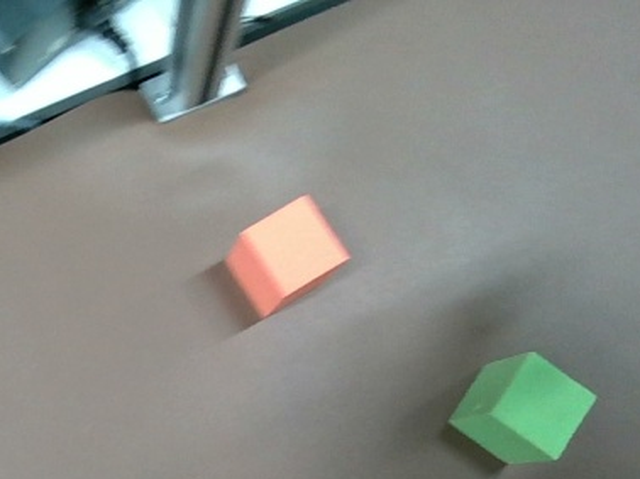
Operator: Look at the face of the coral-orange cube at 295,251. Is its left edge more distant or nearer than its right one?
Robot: Nearer.
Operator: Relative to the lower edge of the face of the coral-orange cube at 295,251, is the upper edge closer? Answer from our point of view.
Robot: No.
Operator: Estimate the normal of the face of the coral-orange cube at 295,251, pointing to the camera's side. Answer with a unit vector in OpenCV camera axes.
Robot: [0.28, -0.34, -0.90]
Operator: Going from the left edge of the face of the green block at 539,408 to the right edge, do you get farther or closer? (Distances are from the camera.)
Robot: Farther.
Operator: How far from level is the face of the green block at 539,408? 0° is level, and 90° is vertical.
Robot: 1 degree.
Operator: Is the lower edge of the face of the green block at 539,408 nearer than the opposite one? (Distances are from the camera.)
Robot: Yes.
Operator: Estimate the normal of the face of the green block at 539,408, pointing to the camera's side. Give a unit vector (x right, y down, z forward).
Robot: [0.28, -0.38, -0.88]
